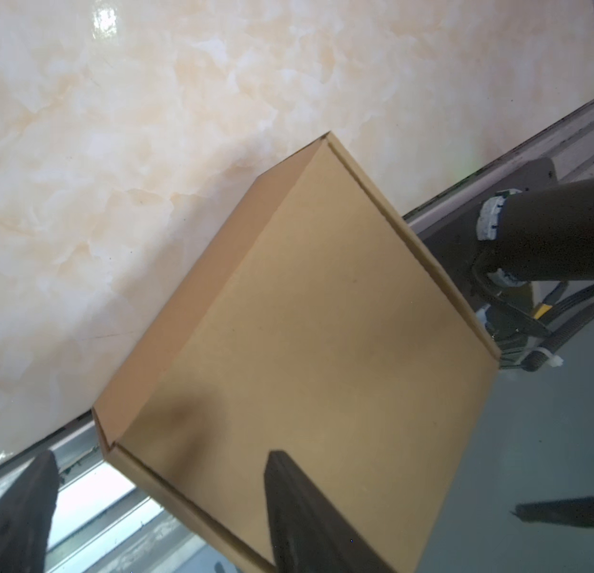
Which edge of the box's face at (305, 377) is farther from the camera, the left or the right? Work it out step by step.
Normal (right, down, forward): x=0.67, y=-0.03, z=-0.74
Result: the right edge

